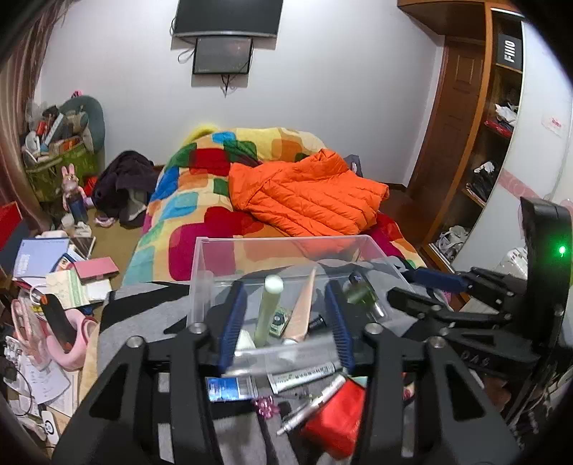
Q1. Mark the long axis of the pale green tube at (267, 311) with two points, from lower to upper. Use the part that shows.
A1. (258, 347) and (277, 275)

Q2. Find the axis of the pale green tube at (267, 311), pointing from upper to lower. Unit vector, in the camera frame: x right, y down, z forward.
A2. (-0.21, 0.83, 0.51)

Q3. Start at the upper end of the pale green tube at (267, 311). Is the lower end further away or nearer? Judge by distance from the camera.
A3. Further away

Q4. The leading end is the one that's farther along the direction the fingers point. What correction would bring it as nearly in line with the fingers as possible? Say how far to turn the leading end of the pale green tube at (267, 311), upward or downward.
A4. Turn it up by 74°

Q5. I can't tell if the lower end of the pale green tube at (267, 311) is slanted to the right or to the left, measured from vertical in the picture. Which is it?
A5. Left

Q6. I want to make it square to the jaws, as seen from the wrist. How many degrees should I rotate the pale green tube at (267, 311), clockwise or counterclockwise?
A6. Turn it CCW by 12°

